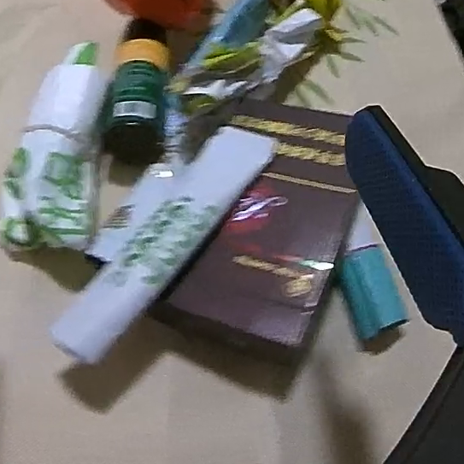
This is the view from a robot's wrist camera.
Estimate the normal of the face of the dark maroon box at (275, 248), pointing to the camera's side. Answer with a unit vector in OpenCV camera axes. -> [-0.08, -0.46, -0.88]
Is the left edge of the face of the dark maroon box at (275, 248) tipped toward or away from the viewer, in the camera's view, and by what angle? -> Away by 1 degree
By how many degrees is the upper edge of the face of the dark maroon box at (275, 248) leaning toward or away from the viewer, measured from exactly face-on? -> Away by 25 degrees
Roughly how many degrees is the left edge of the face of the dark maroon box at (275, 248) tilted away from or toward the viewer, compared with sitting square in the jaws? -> Away by 13 degrees
